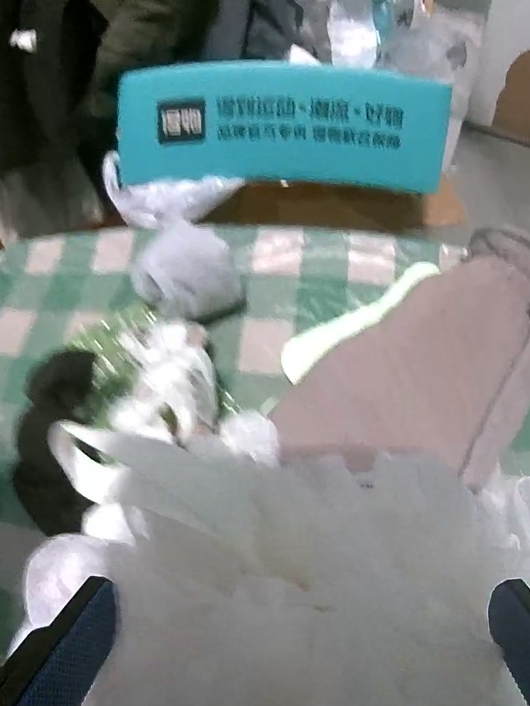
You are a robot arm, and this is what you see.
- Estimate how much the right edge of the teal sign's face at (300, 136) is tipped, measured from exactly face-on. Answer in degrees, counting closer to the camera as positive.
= 0
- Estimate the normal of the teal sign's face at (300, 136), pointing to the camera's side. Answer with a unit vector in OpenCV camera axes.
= [-0.07, 0.55, -0.83]
